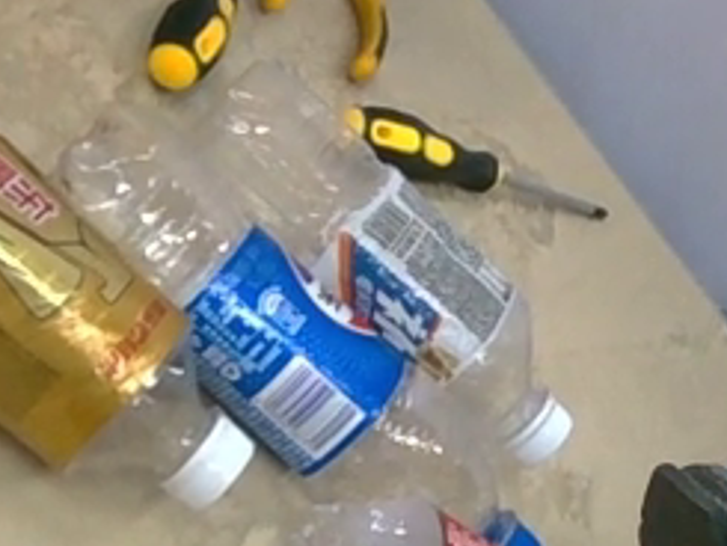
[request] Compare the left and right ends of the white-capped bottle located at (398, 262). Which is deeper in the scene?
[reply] the right end
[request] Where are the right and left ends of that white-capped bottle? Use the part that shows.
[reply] (573, 436) and (223, 88)
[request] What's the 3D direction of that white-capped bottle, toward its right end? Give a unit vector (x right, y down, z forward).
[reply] (0.70, 0.70, 0.14)
